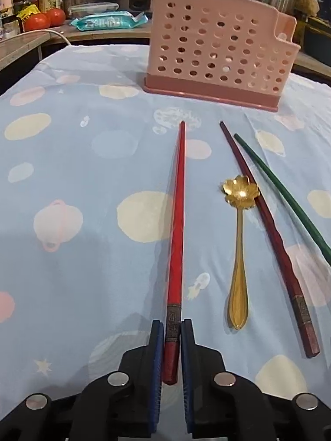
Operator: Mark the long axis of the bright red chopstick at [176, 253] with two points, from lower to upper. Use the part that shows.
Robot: [169, 384] and [182, 121]
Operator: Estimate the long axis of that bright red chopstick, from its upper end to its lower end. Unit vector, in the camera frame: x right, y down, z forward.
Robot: [-0.06, 0.73, -0.69]
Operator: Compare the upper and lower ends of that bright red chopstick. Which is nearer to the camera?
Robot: Lower.
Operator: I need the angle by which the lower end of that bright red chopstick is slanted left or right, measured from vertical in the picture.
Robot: 3° left.
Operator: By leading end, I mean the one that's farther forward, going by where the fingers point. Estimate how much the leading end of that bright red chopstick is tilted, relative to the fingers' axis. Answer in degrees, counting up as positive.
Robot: 39
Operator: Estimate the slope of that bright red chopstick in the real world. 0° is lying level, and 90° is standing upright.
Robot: 4°.
